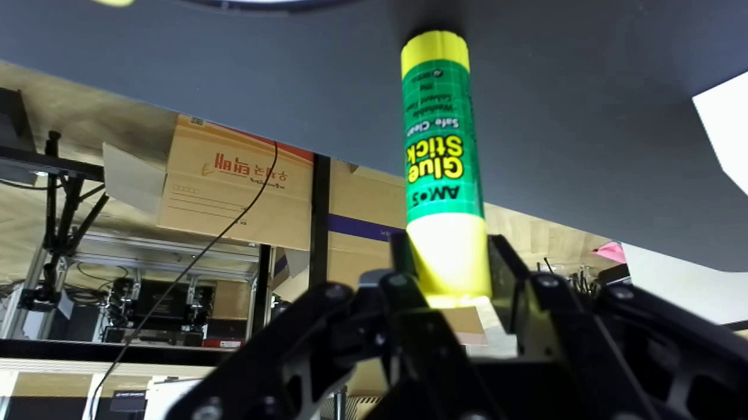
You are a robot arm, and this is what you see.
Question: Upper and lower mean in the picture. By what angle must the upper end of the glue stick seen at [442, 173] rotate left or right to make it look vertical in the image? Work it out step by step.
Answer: Ends: upper [432, 31]; lower [451, 307]
Result: turn it right by 4 deg

